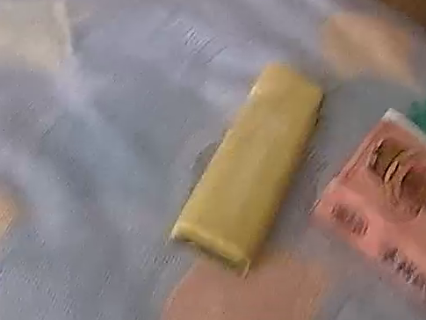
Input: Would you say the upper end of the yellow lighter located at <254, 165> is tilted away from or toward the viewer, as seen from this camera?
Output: Away from the viewer.
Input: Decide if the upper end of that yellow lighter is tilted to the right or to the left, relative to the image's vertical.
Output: To the right.
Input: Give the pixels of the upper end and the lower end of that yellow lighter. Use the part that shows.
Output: <302, 73> and <207, 257>
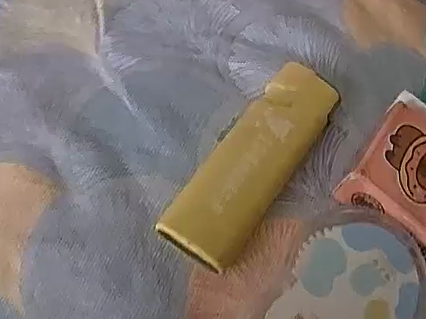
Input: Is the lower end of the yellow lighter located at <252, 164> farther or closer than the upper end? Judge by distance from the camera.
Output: Closer.
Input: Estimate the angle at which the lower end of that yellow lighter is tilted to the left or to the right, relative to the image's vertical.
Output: 37° to the left.
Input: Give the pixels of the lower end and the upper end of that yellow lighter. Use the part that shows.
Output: <187, 253> and <319, 76>
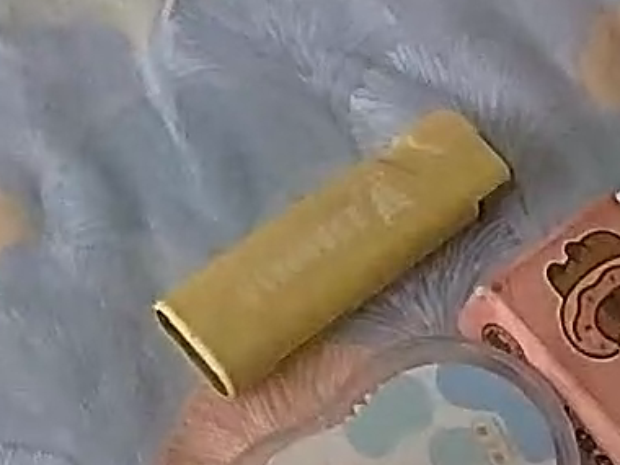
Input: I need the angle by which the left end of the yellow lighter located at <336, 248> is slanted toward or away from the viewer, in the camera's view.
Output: 27° toward the viewer.
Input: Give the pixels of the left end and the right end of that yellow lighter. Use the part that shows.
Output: <187, 360> and <487, 139>
